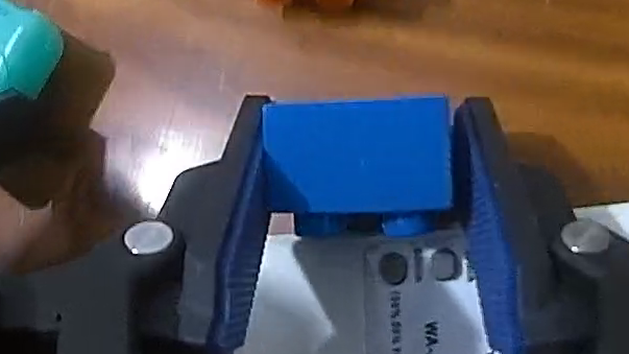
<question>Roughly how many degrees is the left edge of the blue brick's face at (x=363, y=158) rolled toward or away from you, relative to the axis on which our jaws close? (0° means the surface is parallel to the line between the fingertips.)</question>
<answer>10° away from me</answer>
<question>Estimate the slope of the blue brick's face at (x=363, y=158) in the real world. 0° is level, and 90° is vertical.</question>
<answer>16°</answer>
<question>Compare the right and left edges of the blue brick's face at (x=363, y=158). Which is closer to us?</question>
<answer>the right edge</answer>
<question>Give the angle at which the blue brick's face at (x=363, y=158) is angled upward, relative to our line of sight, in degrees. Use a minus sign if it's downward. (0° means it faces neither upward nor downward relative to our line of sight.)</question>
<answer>-2</answer>
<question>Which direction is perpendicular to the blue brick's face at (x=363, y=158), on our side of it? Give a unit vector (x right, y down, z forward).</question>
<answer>(-0.24, 0.06, -0.97)</answer>
